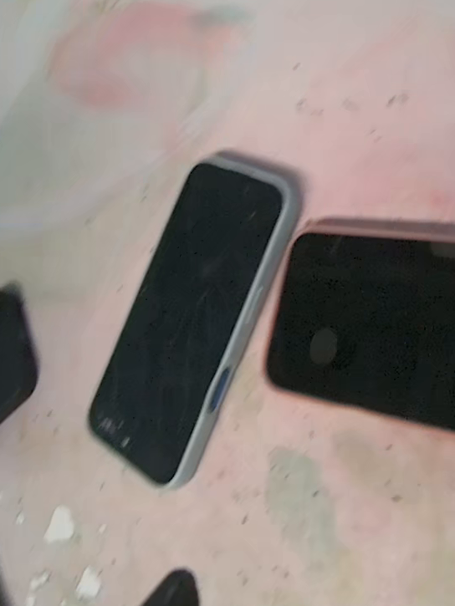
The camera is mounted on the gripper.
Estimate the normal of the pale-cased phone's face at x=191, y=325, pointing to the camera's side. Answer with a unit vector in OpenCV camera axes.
(-0.63, -0.20, -0.75)

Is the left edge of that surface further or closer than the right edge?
further

